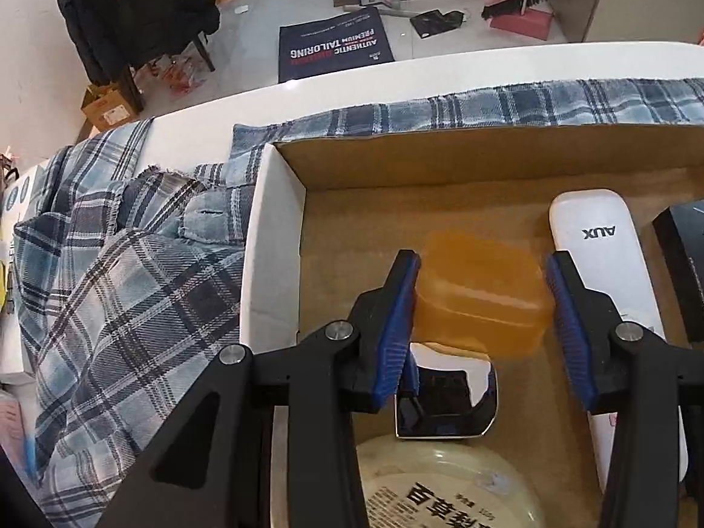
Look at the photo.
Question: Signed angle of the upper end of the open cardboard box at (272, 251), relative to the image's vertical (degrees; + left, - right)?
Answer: -3

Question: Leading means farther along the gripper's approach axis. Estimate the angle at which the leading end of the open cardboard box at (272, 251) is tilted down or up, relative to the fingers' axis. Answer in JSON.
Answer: {"direction": "up", "degrees": 49}

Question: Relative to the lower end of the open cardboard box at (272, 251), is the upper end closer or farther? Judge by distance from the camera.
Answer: Farther

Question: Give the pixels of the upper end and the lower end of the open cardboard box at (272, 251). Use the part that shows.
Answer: (282, 148) and (272, 354)

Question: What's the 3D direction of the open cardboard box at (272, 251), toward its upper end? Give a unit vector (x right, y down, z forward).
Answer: [0.01, -0.98, 0.18]

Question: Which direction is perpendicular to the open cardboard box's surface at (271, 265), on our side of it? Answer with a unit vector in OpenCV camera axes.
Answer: [0.95, -0.05, -0.29]

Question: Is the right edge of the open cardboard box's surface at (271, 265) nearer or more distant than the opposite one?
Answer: More distant

